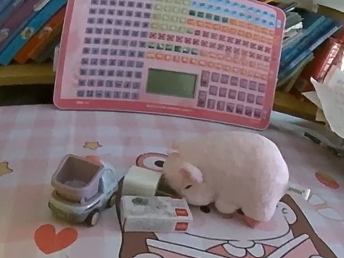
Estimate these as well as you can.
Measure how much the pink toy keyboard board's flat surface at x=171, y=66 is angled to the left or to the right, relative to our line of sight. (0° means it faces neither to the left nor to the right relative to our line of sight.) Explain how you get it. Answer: Normal (right, down, forward): (0.23, 0.02, -0.97)
Result: 13° to the right.
